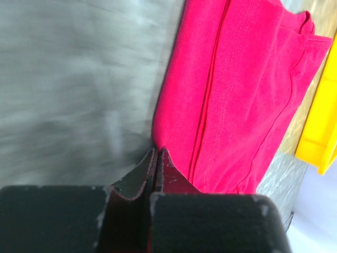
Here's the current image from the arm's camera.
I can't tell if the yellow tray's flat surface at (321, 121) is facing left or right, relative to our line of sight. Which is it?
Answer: Left.
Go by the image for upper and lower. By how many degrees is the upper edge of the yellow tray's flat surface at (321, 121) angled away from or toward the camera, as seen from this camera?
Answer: 8 deg toward.
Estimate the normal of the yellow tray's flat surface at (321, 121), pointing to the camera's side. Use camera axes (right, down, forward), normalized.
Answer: x=-0.86, y=0.14, z=-0.49
